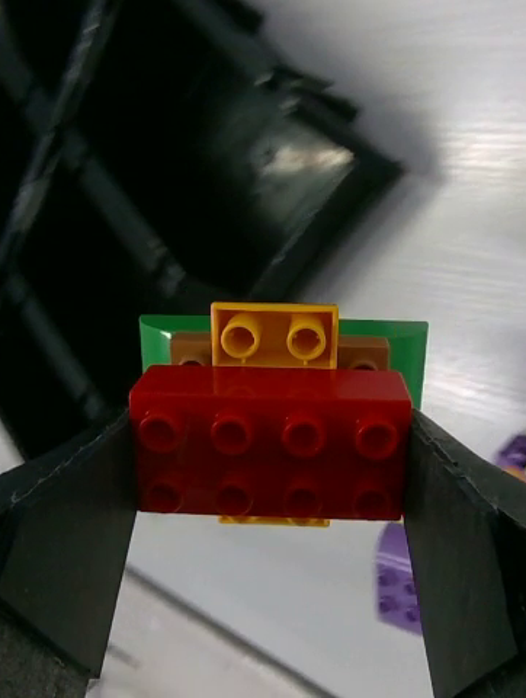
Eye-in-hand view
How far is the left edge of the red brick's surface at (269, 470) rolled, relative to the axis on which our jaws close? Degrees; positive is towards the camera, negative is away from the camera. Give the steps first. Normal (right, down, forward): (-0.08, 0.21, -0.97)
Line between the fingertips: (1.00, 0.00, -0.06)
Result: -1
